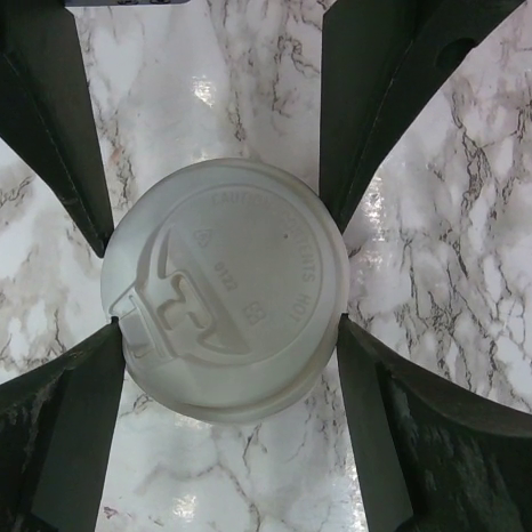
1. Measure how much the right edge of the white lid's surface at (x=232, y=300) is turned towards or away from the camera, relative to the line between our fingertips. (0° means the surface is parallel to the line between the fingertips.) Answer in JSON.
{"direction": "towards", "degrees": 2}
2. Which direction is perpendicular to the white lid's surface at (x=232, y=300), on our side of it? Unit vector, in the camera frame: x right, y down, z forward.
(-0.01, -0.09, -1.00)
